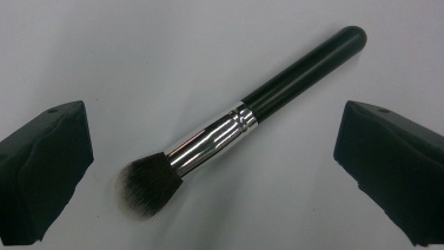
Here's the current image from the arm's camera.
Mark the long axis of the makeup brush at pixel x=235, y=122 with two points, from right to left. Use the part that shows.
x=363, y=30 and x=123, y=202

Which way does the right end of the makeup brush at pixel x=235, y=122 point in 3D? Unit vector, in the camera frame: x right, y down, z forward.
x=0.81, y=-0.58, z=0.14

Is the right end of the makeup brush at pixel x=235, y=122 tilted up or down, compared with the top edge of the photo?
up

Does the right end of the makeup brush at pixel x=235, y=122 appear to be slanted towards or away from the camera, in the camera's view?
away from the camera

